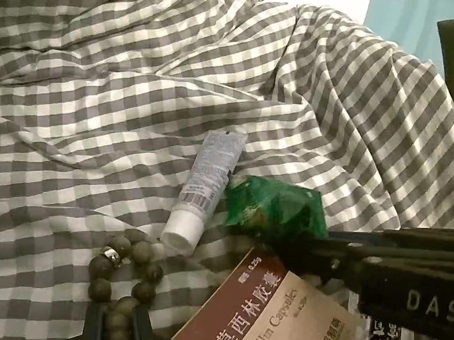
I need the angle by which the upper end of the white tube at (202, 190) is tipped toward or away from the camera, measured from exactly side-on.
away from the camera by 52 deg
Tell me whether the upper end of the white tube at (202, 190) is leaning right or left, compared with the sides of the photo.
right
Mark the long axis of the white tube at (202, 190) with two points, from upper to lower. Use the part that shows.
(230, 126) and (171, 254)
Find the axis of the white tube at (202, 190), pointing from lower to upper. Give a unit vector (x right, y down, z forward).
(0.22, -0.55, 0.81)
